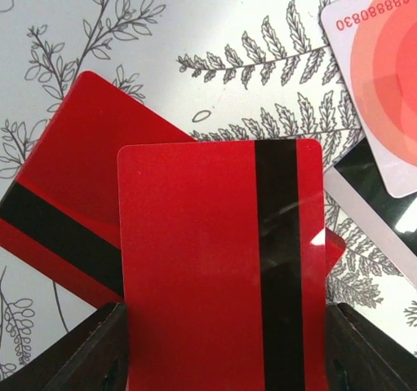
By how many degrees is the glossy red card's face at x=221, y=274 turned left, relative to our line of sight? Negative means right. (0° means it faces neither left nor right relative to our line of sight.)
1
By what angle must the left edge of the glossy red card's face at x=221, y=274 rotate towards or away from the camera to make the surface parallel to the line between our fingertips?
Turn it away from the camera by 1 degree.
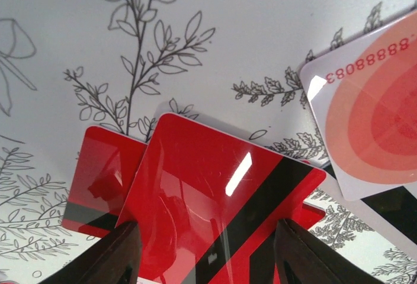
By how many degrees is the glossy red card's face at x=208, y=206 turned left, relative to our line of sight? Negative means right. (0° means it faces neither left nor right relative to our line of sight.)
0
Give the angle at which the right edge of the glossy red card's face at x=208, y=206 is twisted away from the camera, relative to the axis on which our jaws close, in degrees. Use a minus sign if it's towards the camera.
1
